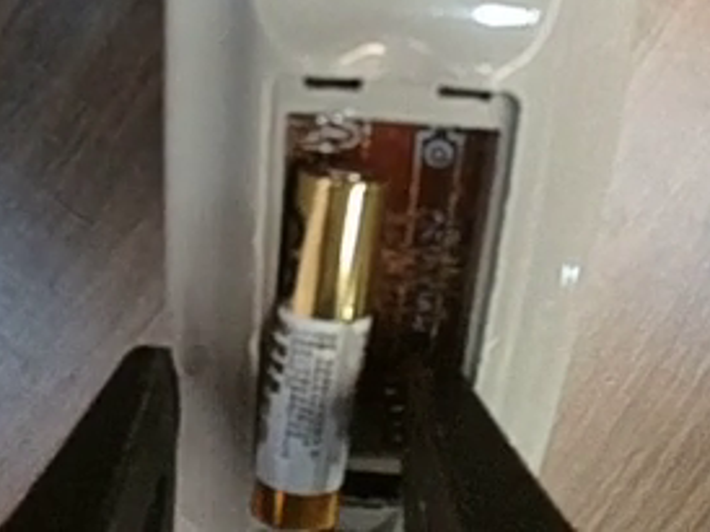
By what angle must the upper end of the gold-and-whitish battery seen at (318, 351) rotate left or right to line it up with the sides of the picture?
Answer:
turn it 10 deg left
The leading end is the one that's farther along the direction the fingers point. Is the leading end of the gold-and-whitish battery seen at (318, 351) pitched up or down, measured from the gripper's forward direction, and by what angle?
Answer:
67 deg up
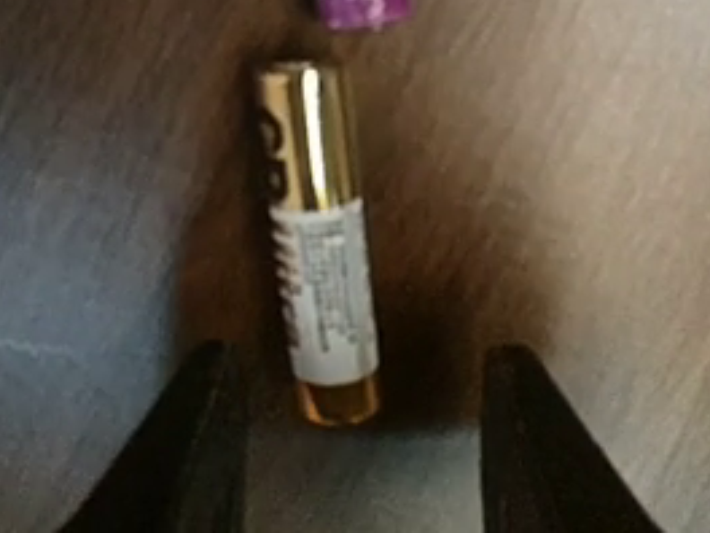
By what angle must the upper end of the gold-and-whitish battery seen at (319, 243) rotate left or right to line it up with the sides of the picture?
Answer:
turn it 8 deg right
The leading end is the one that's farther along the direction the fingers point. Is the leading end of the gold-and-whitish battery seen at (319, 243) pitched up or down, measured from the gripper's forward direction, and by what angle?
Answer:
65 deg up
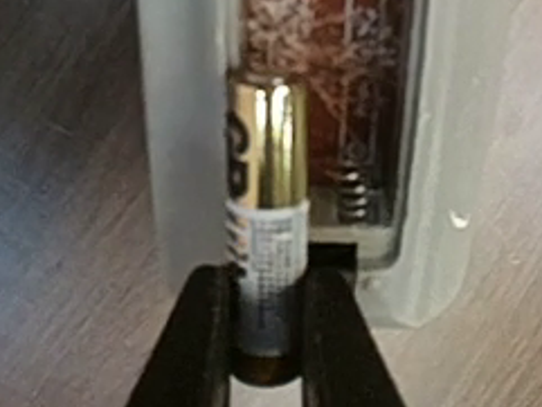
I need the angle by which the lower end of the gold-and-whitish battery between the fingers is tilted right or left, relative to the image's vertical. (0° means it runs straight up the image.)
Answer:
0 deg
